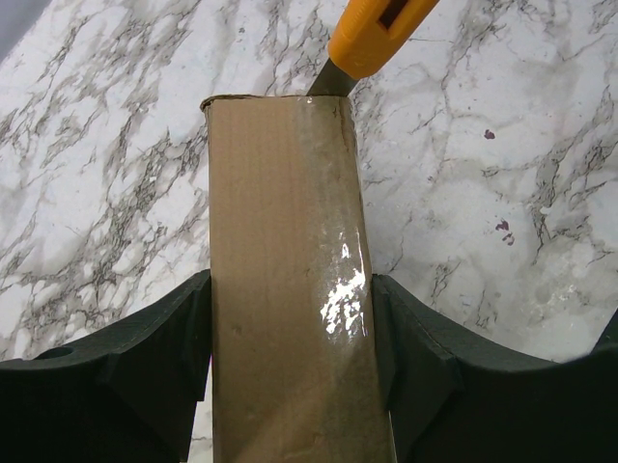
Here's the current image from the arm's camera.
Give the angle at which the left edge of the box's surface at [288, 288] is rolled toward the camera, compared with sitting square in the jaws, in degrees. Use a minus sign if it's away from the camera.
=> 3
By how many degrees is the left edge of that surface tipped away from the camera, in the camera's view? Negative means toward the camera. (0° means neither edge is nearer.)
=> 0
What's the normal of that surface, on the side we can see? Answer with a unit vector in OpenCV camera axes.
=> (0.05, -0.23, -0.97)
